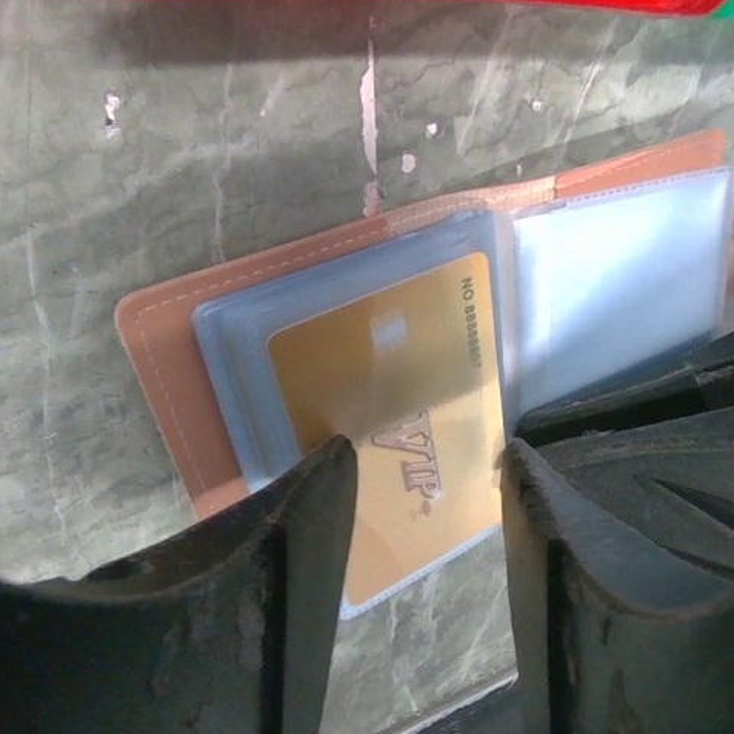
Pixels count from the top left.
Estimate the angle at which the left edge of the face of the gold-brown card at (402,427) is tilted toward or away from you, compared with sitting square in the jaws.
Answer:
Toward by 32 deg.
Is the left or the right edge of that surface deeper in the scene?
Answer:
Right.
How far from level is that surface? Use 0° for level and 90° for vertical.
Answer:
2 deg.
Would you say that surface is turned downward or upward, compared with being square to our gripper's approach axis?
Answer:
Up.
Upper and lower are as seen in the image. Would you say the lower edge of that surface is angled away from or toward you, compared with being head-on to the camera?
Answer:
Away.
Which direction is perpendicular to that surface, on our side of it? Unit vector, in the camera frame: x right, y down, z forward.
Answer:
[0.42, 0.39, -0.82]
